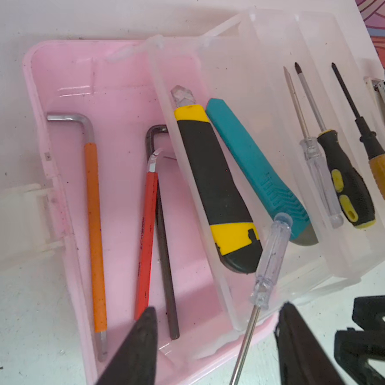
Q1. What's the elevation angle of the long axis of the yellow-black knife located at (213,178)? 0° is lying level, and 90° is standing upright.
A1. 2°

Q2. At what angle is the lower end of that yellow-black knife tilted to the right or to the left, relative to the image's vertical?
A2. To the right by 21°

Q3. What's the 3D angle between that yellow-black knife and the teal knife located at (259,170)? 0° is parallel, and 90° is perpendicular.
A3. 18°

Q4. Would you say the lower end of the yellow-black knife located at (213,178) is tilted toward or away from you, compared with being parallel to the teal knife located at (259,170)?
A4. Toward me

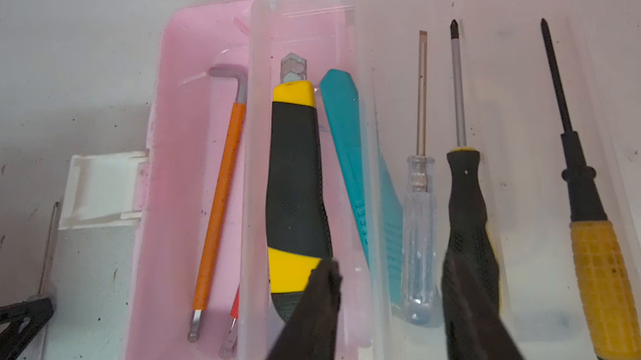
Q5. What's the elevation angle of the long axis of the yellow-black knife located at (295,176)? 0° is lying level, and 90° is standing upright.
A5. 2°

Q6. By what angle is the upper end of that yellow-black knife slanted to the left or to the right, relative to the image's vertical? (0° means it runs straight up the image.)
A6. To the left by 1°

